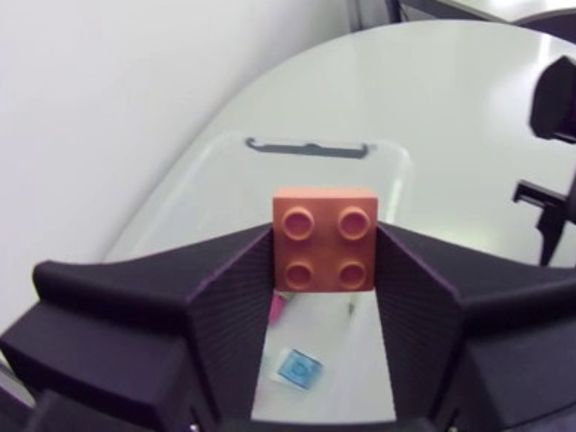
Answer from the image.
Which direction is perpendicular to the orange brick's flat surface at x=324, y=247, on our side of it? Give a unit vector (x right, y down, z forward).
(-0.10, 0.17, -0.98)
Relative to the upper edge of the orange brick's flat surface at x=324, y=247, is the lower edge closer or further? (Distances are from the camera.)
further
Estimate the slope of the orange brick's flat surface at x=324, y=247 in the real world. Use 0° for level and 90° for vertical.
48 degrees
